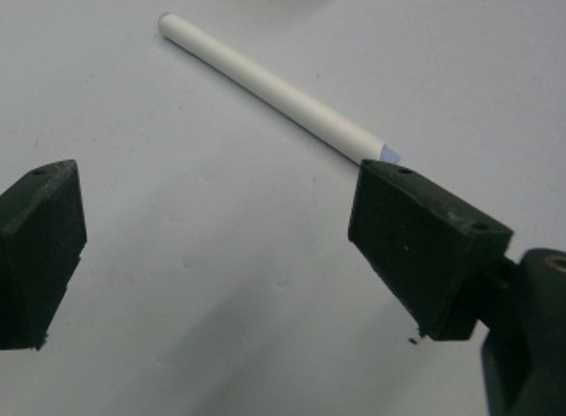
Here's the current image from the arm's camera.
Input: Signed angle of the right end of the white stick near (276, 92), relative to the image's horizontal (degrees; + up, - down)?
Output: -33
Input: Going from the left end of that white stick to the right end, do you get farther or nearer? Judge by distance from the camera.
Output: Nearer
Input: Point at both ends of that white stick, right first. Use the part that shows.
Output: (391, 167) and (160, 19)
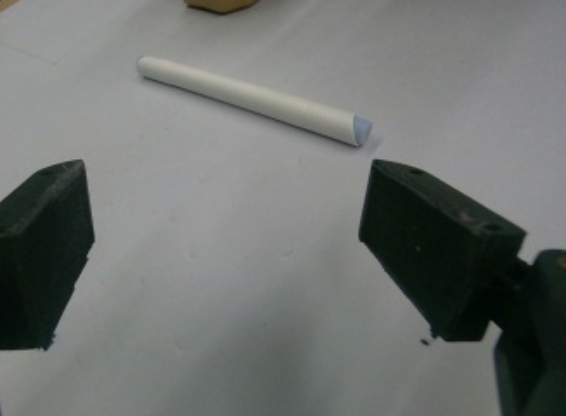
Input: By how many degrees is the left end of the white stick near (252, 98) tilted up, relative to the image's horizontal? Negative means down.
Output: 17
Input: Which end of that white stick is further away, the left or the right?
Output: The left end
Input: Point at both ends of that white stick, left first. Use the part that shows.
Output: (137, 62) and (368, 135)
